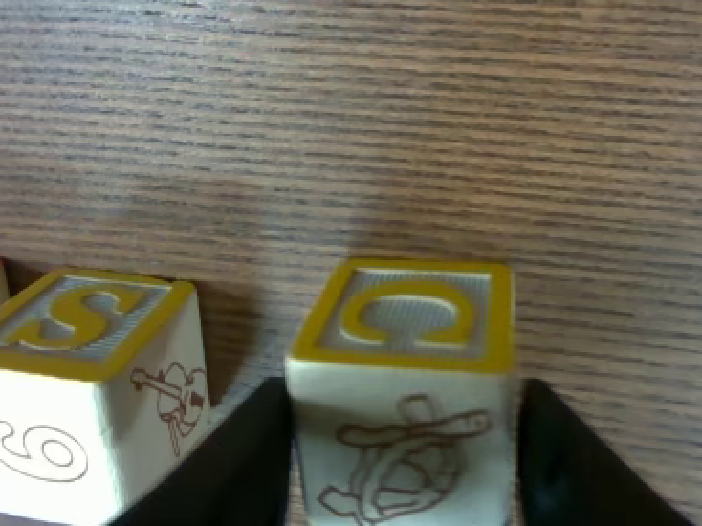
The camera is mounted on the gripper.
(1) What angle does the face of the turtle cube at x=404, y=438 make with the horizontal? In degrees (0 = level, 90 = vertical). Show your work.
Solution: Normal (right, down, forward): [-0.14, 0.45, -0.88]
Up: [-0.25, 0.46, -0.85]
Result: 6°
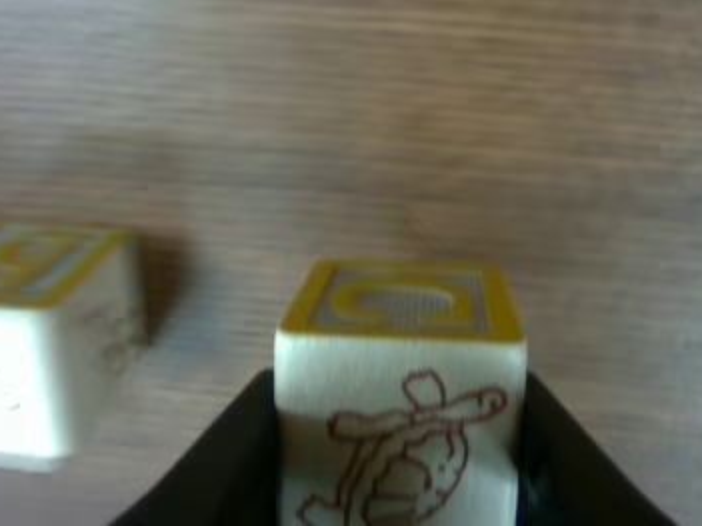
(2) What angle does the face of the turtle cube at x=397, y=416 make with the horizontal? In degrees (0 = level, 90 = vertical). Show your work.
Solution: Normal (right, down, forward): [-0.06, 0.26, -0.97]
Up: [-0.15, 0.48, -0.86]
Result: 15°
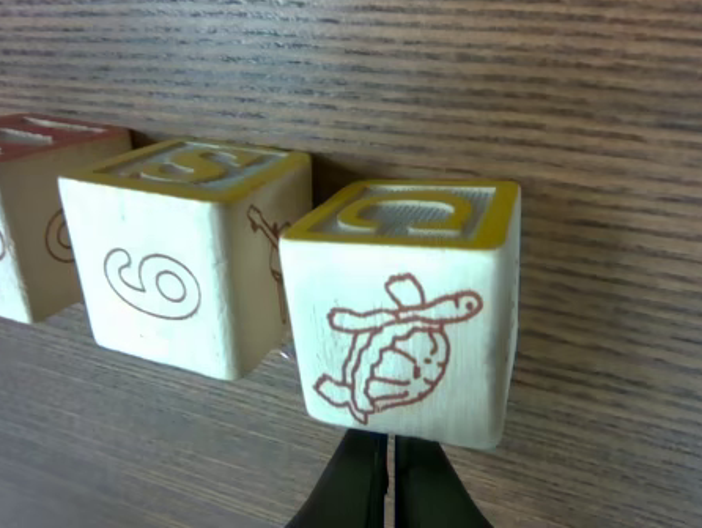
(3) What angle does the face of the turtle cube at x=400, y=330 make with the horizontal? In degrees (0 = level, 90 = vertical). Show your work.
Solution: Normal (right, down, forward): [-0.31, 0.40, -0.86]
Up: [-0.37, 0.41, -0.83]
Result: 4°
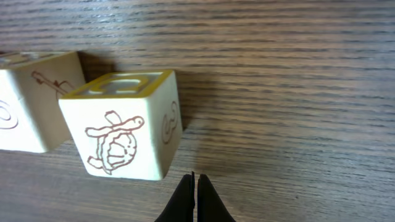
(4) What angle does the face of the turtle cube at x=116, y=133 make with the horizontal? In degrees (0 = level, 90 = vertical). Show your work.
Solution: Normal (right, down, forward): [-0.13, 0.41, -0.90]
Up: [-0.16, 0.44, -0.88]
Result: 3°
